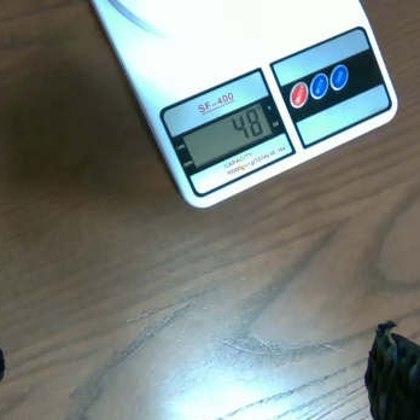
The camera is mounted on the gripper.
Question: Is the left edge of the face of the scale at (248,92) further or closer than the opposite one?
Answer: closer

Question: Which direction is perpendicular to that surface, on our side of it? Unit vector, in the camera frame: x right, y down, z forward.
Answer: [0.21, 0.01, -0.98]

